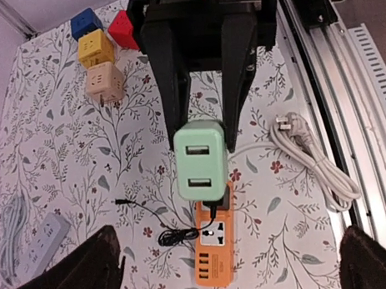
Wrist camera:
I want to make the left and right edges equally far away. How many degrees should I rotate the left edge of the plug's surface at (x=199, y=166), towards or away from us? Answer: turn it 7 deg towards us
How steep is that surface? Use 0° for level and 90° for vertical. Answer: 29 deg
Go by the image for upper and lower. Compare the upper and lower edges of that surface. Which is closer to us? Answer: upper
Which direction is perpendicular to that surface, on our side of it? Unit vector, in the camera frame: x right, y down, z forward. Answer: [-0.15, 0.21, -0.97]
